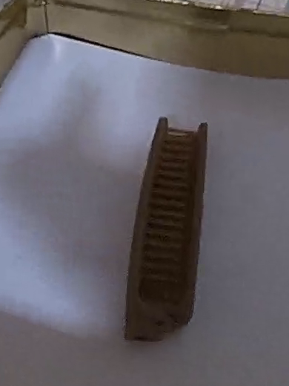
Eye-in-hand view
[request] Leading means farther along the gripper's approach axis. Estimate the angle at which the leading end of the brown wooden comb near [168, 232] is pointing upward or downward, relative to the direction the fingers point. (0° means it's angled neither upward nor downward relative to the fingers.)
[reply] upward by 12 degrees
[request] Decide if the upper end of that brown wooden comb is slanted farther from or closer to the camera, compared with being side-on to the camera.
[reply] farther from the camera
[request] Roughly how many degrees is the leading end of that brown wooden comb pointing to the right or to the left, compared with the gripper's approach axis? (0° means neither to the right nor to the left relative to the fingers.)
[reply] to the right by 10 degrees
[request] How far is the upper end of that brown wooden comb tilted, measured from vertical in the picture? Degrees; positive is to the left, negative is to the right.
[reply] -7
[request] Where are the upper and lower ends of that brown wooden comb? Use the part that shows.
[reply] [180, 118] and [152, 343]
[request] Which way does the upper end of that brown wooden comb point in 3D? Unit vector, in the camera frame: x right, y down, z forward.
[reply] (0.12, -0.86, 0.49)
